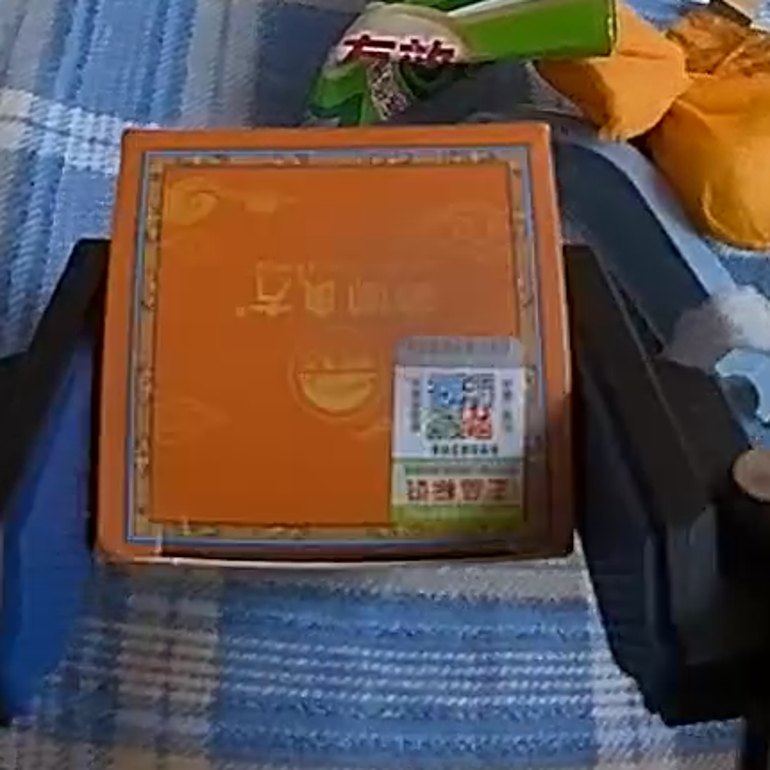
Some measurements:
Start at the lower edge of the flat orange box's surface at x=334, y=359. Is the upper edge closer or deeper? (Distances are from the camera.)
deeper

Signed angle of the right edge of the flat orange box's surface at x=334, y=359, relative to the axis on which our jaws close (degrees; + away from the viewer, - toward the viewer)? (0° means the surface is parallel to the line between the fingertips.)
-2

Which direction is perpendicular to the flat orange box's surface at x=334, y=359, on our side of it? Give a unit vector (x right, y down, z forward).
(0.01, -0.13, -0.99)

